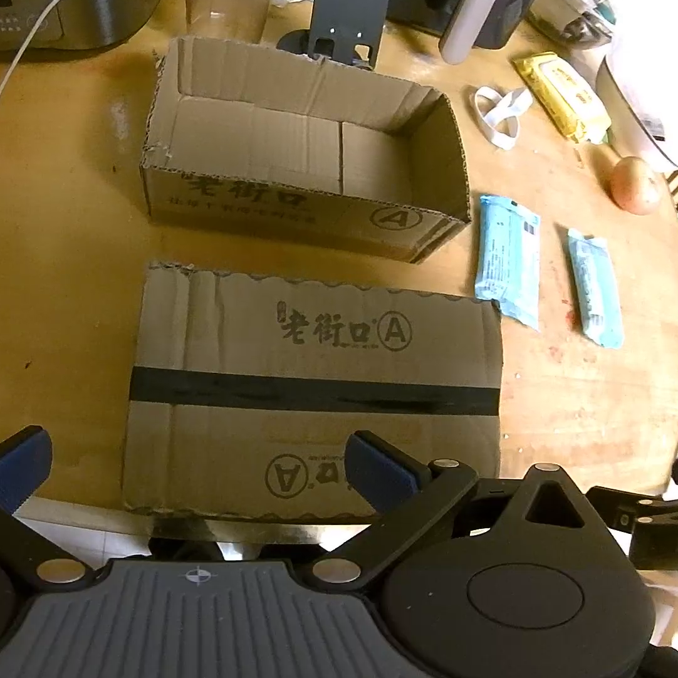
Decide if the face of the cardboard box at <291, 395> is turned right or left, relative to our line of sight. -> right
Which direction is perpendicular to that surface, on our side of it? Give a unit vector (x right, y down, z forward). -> [0.34, -0.21, -0.92]
